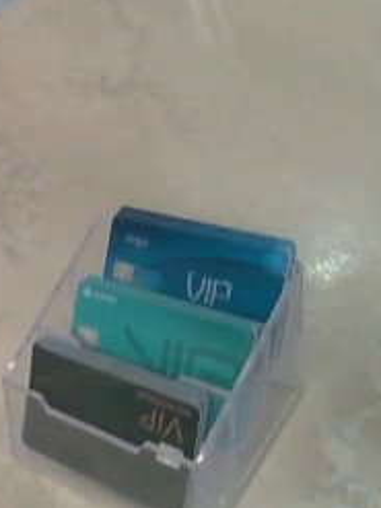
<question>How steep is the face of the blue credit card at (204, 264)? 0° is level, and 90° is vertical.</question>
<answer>43°</answer>
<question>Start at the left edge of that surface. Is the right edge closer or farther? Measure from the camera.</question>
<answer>closer</answer>
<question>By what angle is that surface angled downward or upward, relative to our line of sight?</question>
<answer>0°</answer>
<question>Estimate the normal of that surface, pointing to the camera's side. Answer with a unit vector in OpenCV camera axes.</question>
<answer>x=-0.46, y=-0.01, z=-0.89</answer>
